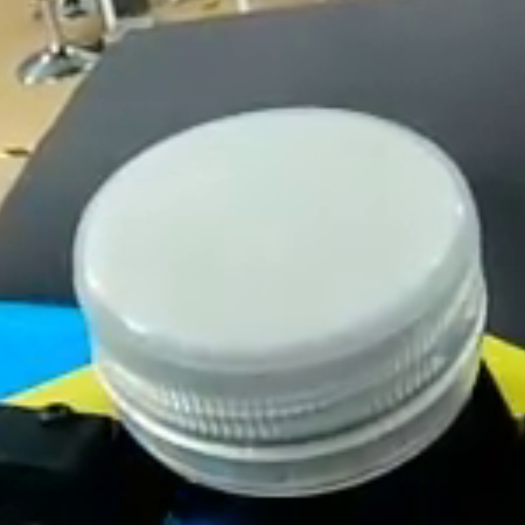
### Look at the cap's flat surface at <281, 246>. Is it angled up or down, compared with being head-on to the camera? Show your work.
Normal (right, down, forward): [-0.12, -0.65, -0.75]
Result: up

